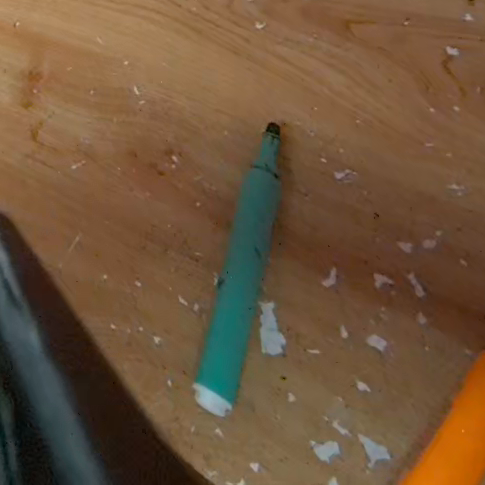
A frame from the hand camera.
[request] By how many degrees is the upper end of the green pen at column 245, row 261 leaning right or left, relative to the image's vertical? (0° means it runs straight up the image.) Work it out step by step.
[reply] Ends: upper column 276, row 123; lower column 211, row 413
Result: 13 deg right
